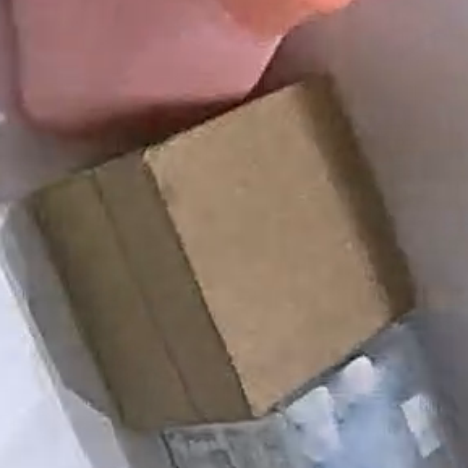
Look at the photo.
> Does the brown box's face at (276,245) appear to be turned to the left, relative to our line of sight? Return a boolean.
false
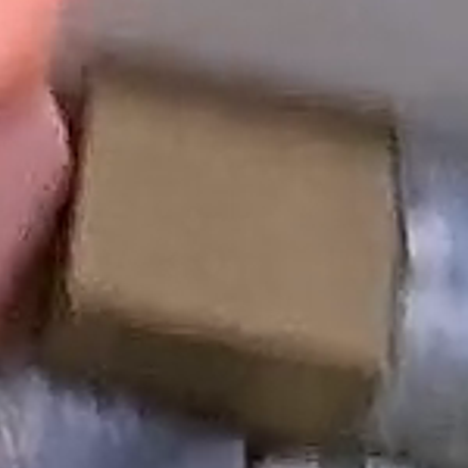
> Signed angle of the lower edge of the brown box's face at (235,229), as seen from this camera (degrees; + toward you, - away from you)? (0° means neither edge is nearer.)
34
